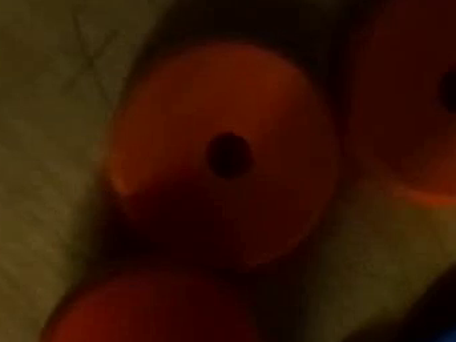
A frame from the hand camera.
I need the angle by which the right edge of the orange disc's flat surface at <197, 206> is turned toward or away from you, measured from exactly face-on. 6 degrees away
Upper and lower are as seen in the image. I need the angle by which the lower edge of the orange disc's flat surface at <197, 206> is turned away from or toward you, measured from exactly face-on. 7 degrees away
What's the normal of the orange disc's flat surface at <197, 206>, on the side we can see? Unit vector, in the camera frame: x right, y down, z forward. [0.14, 0.09, -0.99]
